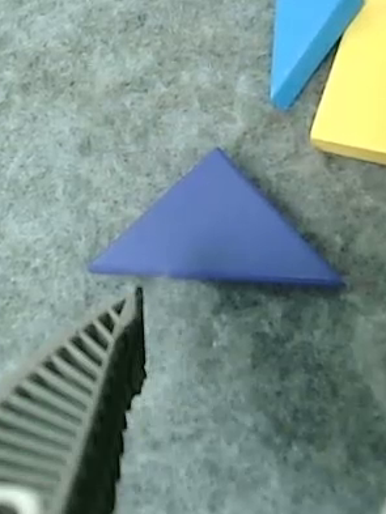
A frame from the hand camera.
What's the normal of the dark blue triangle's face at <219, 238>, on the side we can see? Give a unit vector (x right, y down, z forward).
(-0.34, -0.14, -0.93)
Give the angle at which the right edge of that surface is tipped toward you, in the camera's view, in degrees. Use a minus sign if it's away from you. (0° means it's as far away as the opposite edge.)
17
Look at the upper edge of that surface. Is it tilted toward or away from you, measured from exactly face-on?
away from me
